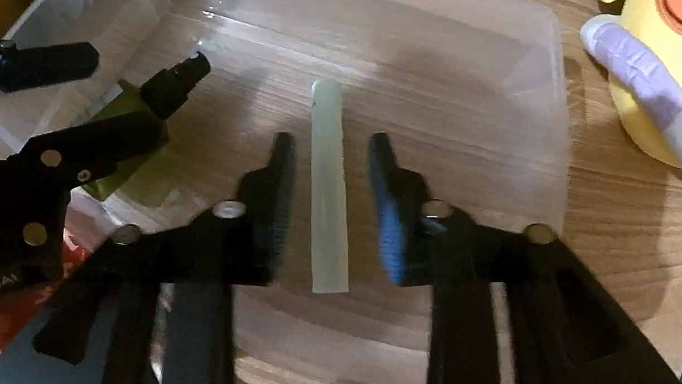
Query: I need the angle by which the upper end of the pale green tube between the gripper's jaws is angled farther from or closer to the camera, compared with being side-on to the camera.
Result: 17 degrees farther
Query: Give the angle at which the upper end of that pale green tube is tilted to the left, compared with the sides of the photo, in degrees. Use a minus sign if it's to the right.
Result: 0
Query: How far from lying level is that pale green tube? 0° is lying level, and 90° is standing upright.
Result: 0 degrees
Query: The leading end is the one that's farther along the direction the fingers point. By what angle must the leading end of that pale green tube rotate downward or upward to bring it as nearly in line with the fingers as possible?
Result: turn it 38 degrees down
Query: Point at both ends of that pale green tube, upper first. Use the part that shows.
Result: <327, 77> and <328, 293>
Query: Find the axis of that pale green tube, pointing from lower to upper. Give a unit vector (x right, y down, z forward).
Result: x=-0.02, y=-0.97, z=0.26
